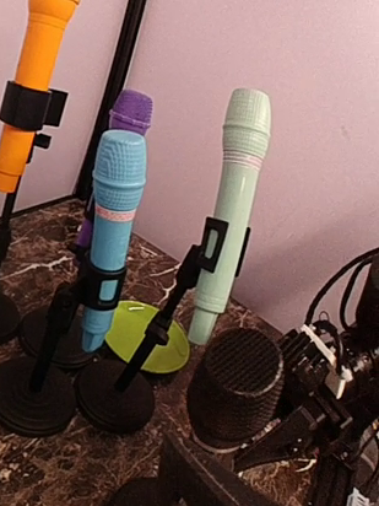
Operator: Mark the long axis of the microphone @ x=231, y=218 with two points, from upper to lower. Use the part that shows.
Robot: x=250, y=88 and x=198, y=344
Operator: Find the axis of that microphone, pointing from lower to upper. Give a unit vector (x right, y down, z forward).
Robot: x=0.23, y=-0.97, z=-0.12
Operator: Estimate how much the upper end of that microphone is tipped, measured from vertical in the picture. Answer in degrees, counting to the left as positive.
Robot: -12
